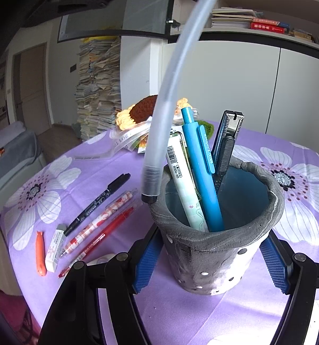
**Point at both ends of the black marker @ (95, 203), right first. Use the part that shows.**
(129, 173) and (65, 235)

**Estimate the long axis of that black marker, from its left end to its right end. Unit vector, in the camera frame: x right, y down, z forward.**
x=0.59, y=-0.53, z=0.62

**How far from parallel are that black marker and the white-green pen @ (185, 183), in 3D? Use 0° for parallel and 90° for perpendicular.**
77°

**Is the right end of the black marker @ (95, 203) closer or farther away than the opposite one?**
farther away

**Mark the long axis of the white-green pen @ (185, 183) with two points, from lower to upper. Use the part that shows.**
(200, 233) and (171, 133)

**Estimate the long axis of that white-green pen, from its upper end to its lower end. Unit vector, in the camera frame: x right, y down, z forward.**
x=0.30, y=0.94, z=0.15

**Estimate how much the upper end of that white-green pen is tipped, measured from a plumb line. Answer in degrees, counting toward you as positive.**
-23

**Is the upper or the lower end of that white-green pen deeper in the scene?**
the lower end

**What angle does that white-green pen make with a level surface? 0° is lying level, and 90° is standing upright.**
63°

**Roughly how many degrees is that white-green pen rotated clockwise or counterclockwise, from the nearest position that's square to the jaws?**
counterclockwise by 13°

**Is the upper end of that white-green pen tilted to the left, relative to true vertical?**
yes

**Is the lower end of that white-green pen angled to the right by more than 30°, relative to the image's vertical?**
no

